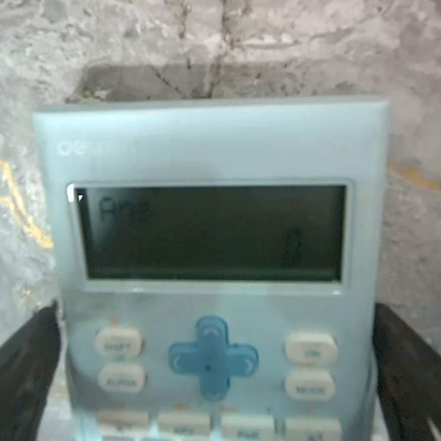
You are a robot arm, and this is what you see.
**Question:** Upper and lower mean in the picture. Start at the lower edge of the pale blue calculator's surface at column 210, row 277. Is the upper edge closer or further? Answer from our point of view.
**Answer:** closer

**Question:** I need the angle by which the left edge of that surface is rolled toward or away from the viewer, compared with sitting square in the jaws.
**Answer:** 4° away

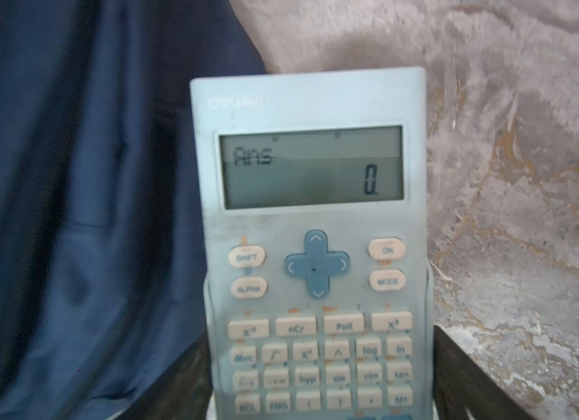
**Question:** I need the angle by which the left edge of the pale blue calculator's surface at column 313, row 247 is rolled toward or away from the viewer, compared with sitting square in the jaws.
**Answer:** 1° away

